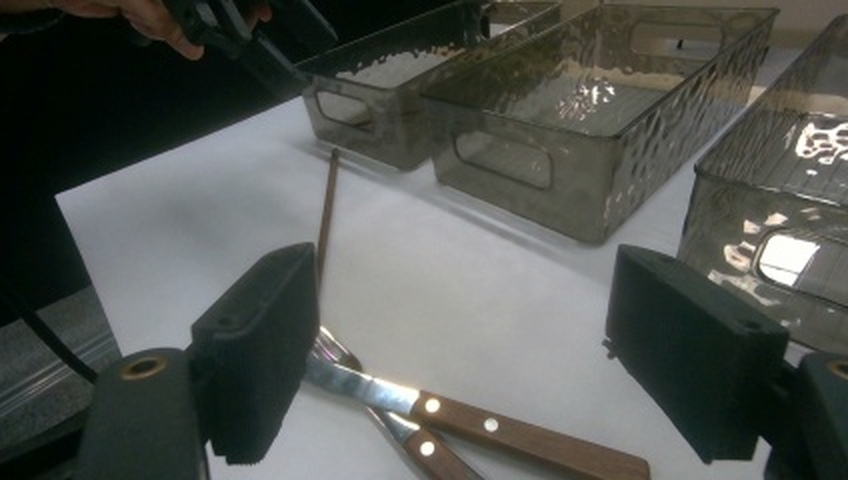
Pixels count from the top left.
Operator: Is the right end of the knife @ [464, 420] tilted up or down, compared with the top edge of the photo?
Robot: Down.
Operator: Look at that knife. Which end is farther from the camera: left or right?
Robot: The left end.
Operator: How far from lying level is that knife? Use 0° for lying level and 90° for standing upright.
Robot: 4°.
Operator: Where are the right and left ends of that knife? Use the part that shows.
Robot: [649, 476] and [303, 370]
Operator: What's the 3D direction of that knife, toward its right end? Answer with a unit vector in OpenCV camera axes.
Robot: (0.88, 0.10, -0.46)
